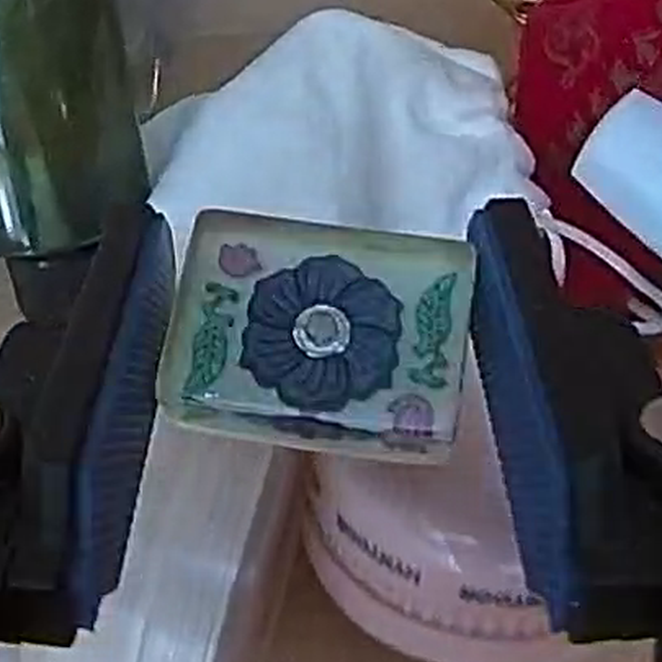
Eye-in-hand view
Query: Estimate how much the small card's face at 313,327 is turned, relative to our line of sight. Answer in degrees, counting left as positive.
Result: 0
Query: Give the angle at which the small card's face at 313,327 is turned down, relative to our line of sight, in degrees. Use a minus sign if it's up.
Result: -12
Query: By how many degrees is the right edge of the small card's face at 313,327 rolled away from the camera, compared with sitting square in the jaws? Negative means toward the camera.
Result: 0
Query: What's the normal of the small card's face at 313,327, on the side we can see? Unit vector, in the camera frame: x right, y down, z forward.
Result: [0.02, -0.20, -0.98]
